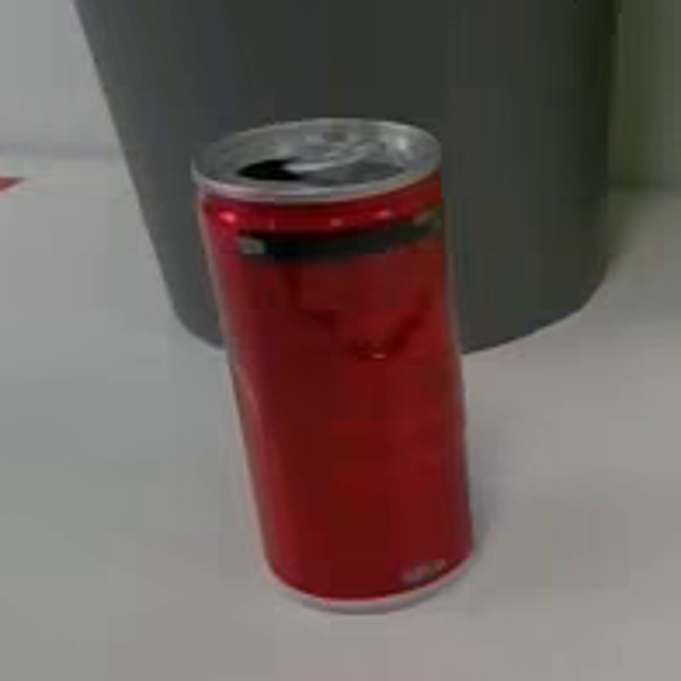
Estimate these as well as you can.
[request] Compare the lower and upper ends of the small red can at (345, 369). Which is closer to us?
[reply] upper
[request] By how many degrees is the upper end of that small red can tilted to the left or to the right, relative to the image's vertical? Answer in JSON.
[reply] {"direction": "left", "degrees": 8}
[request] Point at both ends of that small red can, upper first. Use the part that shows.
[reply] (311, 120) and (378, 607)
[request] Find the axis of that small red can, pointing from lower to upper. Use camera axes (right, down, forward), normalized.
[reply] x=-0.11, y=-0.90, z=-0.42
